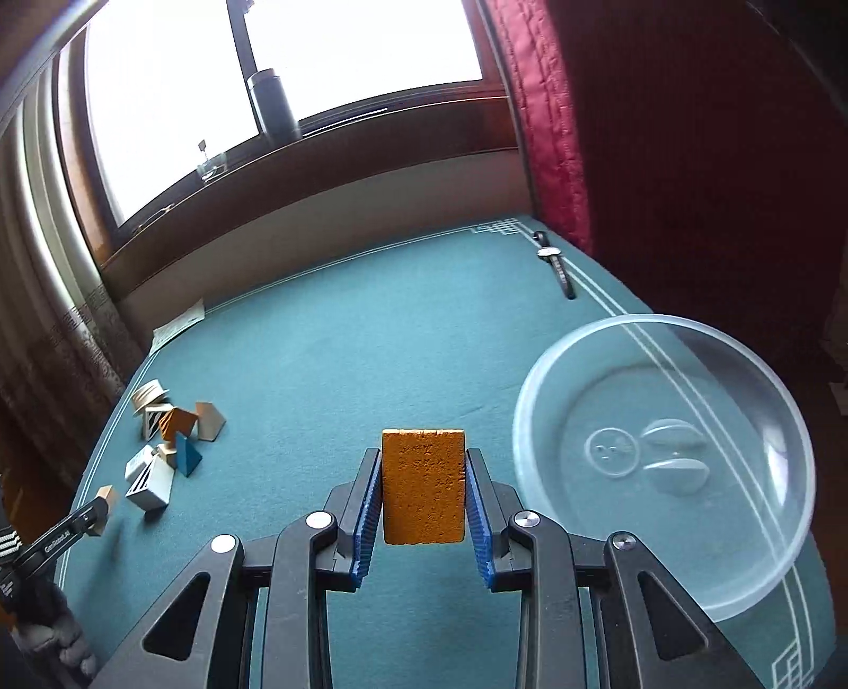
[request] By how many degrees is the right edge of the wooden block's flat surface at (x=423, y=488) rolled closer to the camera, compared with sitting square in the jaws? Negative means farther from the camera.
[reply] -1
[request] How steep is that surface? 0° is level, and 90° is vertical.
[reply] 41 degrees
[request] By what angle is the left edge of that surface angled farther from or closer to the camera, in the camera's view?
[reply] 1 degree closer
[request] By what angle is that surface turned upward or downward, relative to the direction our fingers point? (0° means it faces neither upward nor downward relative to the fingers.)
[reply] 22 degrees up
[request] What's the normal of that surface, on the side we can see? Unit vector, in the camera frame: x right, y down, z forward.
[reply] x=0.02, y=-0.22, z=-0.98
